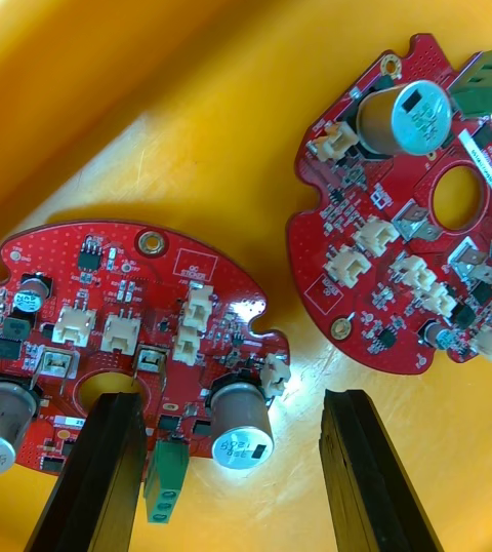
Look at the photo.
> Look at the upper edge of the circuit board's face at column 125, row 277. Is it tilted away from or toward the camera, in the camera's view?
toward
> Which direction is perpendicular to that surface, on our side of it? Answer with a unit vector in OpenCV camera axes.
[0.16, 0.40, -0.90]
